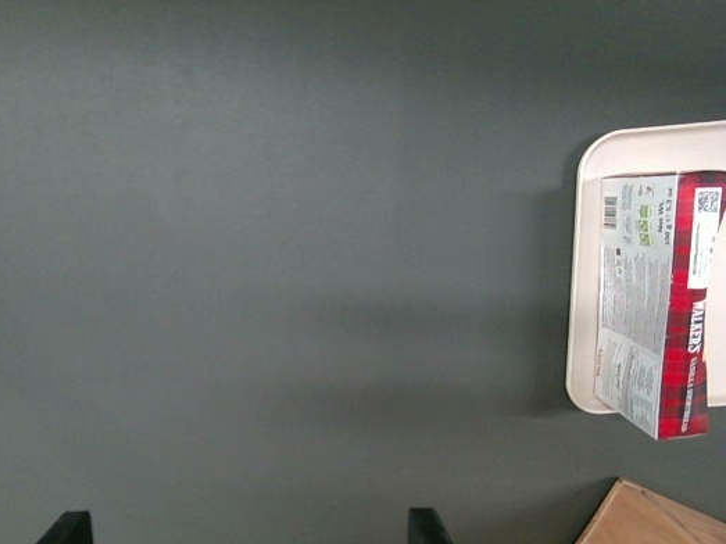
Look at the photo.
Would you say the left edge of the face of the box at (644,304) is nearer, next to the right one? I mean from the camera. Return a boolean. False
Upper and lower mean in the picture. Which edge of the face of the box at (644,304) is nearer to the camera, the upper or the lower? Upper
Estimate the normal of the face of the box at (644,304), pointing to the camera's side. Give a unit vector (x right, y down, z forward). x=-0.99, y=0.11, z=-0.07
